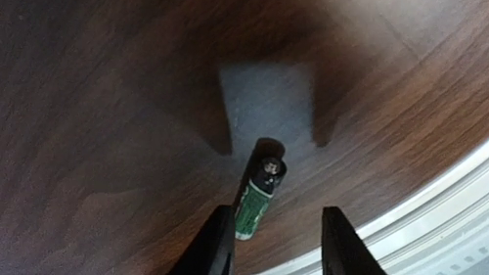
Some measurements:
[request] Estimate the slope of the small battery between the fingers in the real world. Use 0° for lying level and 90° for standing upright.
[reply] 5 degrees.
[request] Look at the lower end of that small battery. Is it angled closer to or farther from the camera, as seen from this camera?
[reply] Farther from the camera.
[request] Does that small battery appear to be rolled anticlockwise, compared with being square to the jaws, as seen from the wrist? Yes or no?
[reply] No.
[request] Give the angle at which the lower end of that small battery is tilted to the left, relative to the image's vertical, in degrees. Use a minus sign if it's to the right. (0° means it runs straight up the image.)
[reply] 25
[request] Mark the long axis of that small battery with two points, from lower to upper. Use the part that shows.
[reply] [237, 238] and [275, 157]
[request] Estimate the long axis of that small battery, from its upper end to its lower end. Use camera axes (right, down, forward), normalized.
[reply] x=-0.28, y=0.76, z=0.58
